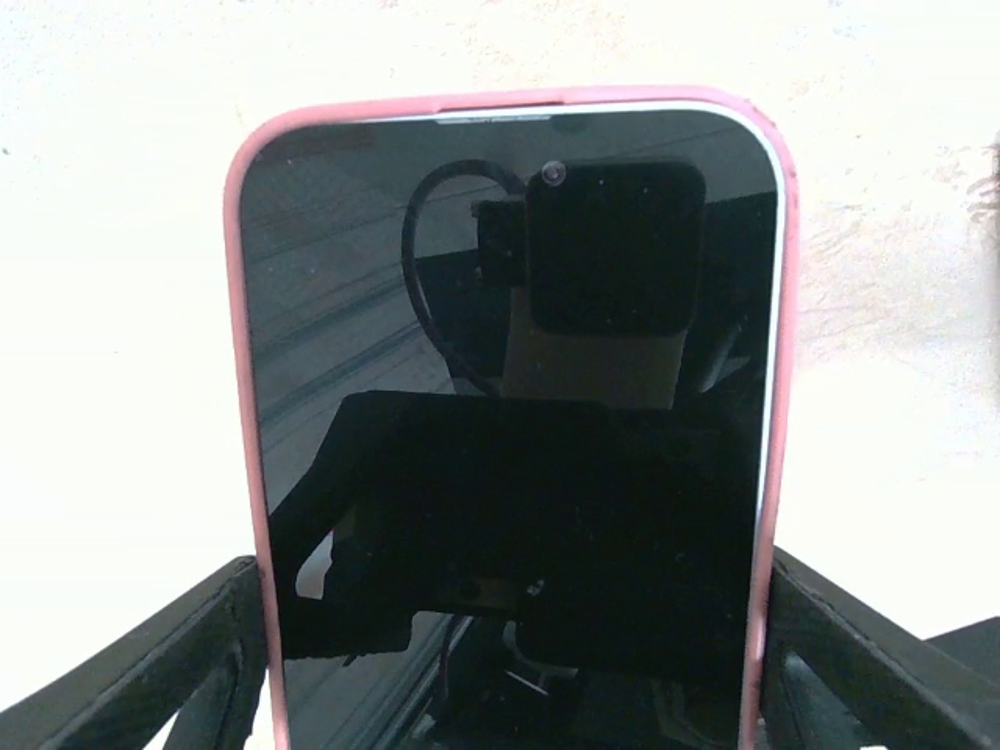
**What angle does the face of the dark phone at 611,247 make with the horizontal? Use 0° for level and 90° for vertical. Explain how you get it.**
Normal (right, down, forward): [-0.15, 0.21, -0.97]
Up: [0.19, -0.05, -0.98]
Result: 24°

